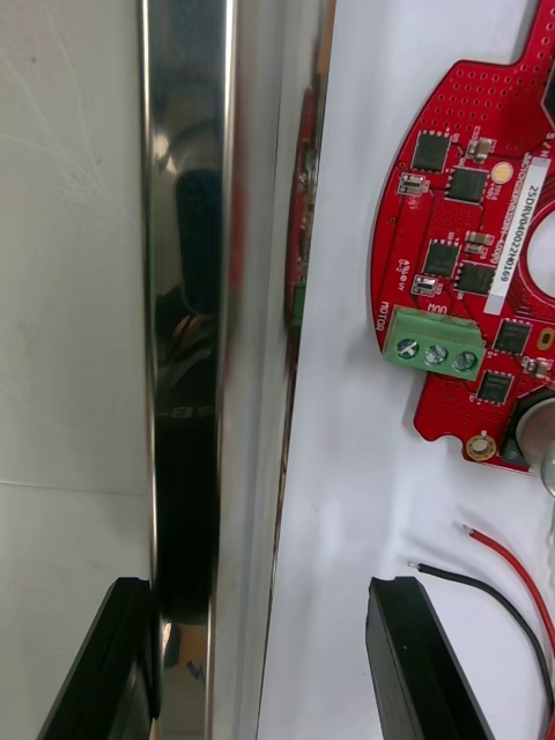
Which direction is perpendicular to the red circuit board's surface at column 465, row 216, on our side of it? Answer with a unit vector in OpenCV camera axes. [-0.13, 0.30, -0.95]
